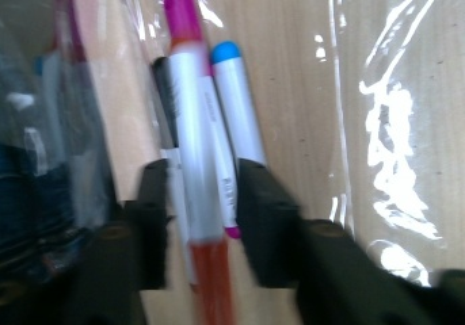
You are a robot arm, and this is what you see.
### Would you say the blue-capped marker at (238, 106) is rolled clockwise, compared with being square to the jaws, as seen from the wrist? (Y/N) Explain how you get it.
Ends: upper (222, 41); lower (253, 167)
Axis, lower to upper (right, down, forward): x=-0.23, y=-0.96, z=-0.16
Fingers: x=-0.18, y=-0.31, z=0.93
Result: N

